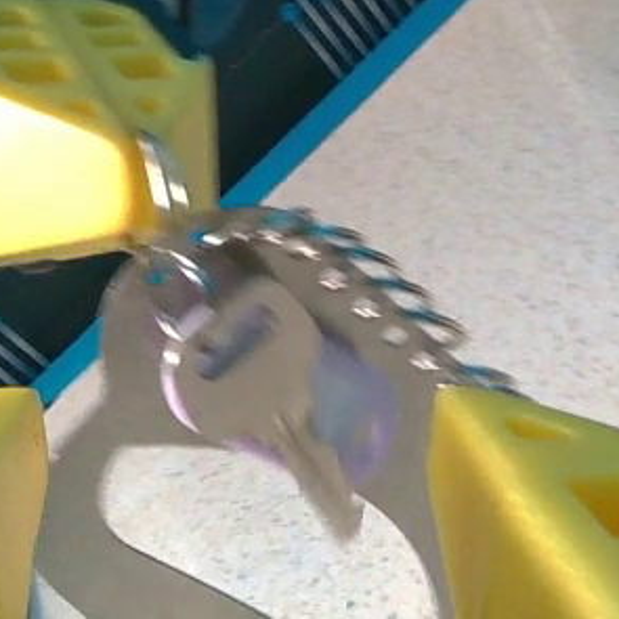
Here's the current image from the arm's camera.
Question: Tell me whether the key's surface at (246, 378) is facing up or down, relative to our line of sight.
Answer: down

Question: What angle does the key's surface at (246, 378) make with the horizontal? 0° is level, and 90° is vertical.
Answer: 72°

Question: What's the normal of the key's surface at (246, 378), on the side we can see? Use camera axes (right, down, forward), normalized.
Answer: x=0.12, y=0.31, z=-0.94

